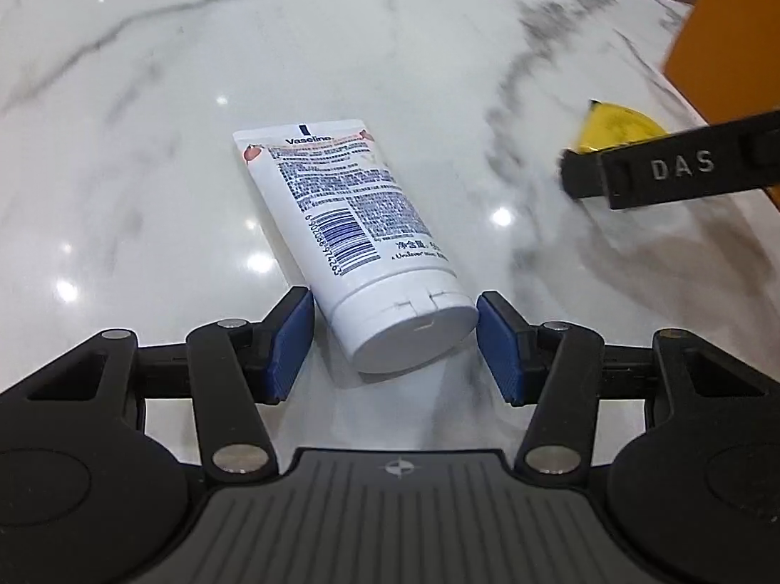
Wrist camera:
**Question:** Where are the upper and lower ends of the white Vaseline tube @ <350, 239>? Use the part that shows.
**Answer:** <271, 109> and <433, 367>

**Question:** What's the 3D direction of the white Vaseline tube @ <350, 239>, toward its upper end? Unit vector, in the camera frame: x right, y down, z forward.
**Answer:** (-0.49, -0.76, 0.43)

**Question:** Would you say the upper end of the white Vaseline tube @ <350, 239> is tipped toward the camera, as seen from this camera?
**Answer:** No

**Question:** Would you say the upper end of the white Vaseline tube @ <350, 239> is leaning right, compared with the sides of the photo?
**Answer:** No

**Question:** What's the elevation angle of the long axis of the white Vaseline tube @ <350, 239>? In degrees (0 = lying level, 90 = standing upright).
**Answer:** 4 degrees

